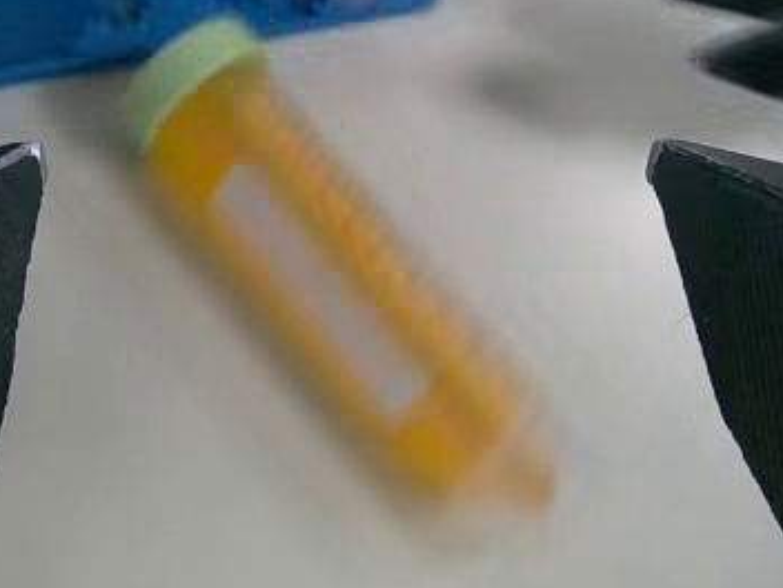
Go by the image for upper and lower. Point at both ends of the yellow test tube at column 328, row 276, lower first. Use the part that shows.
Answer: column 527, row 520 and column 150, row 58
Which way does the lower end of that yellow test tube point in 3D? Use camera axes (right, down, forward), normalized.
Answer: (0.64, 0.77, -0.01)
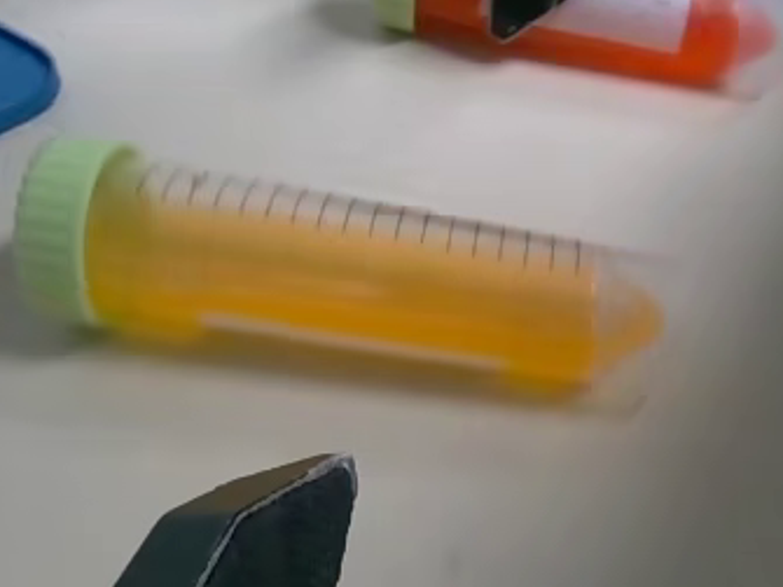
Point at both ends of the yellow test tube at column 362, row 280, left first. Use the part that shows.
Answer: column 15, row 226 and column 660, row 326
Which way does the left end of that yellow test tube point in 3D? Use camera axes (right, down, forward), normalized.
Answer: (-0.99, -0.14, 0.08)
